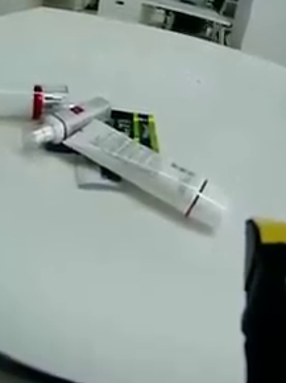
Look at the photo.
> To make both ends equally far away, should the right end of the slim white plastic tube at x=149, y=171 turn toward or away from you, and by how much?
turn it away from me by 16 degrees
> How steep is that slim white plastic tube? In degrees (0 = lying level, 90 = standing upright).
1 degree
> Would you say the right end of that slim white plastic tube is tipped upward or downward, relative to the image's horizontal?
down
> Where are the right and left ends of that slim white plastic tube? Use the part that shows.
x=226, y=212 and x=72, y=128
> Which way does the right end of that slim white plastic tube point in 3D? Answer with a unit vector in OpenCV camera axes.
x=0.84, y=0.50, z=-0.23
